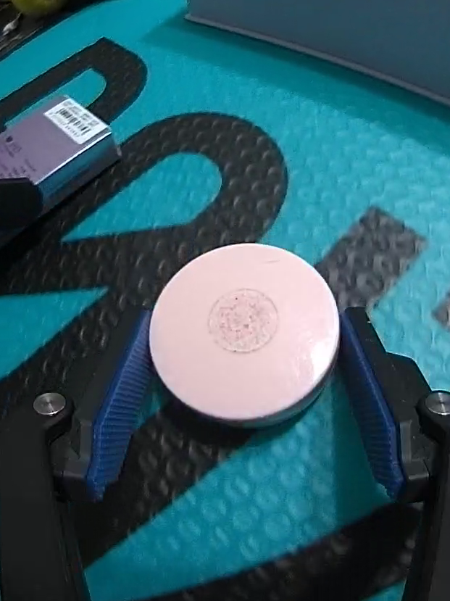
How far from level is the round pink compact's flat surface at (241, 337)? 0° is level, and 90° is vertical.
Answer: 3°
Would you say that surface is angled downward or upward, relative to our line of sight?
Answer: up
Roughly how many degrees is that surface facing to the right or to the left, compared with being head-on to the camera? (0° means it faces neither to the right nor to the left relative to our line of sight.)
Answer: 9° left
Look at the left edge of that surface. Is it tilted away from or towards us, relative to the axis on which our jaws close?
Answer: away
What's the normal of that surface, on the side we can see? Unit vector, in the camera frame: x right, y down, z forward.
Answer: x=-0.18, y=-0.37, z=-0.91
